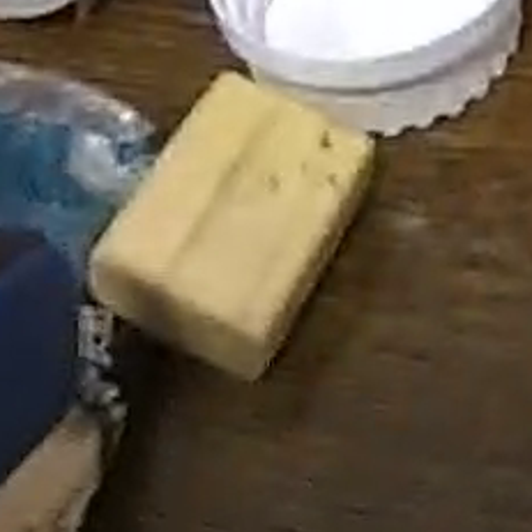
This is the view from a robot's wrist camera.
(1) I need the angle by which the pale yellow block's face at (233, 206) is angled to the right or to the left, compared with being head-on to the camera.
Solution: 4° right.
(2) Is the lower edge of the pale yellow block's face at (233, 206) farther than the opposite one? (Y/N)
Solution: N
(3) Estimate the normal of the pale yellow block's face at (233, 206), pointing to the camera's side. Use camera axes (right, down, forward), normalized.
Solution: x=0.07, y=-0.54, z=-0.84
